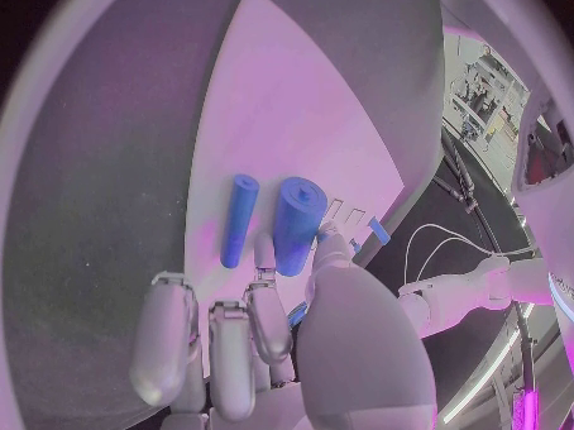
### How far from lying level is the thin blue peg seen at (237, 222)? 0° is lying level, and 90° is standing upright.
1 degree

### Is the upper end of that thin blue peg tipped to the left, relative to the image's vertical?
Nope

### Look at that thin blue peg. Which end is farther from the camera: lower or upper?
Lower

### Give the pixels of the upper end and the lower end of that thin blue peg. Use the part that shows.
(249, 176) and (228, 267)

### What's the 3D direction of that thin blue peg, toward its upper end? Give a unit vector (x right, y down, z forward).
[0.40, -0.80, -0.45]

